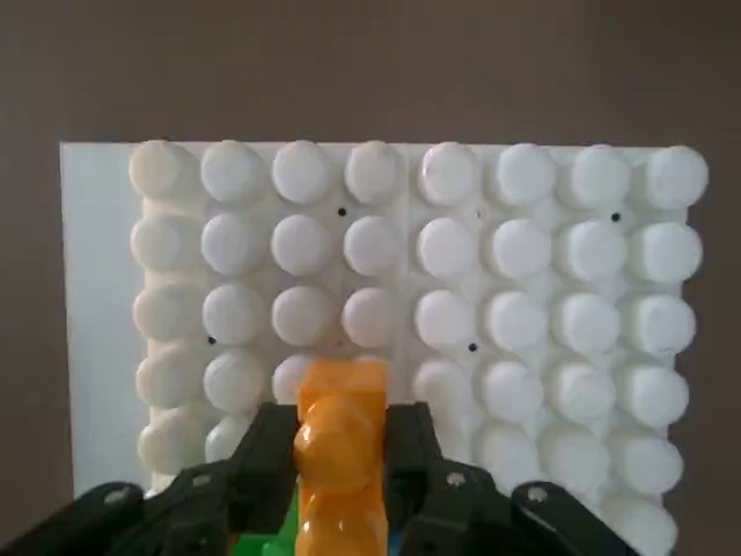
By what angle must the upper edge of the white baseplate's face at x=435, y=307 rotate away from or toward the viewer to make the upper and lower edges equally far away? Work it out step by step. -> Normal (right, down, forward): [-0.05, 0.09, -0.99]
Result: Turn it away from the viewer by 9°.
